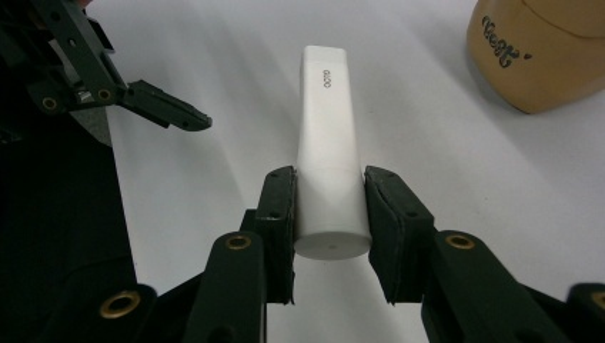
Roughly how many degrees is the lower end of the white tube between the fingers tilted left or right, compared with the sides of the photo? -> Right by 3 degrees
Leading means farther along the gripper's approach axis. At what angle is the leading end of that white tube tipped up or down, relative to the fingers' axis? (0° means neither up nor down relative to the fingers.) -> Up by 42 degrees
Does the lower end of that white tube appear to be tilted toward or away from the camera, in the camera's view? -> Toward
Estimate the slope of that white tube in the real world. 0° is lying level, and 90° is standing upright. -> 7 degrees
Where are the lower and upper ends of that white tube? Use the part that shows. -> x=332, y=259 and x=322, y=45
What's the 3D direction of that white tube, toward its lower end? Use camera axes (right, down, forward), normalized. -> x=0.00, y=0.86, z=-0.51
